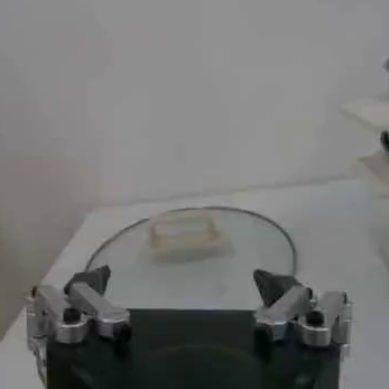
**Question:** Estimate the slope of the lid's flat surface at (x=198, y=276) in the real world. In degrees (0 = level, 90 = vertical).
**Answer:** 1 degree

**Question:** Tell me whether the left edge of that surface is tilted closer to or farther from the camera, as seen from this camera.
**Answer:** farther

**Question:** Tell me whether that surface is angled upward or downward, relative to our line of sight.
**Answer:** up

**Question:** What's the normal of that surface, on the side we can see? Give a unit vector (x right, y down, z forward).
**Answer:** x=-0.17, y=-0.89, z=-0.43

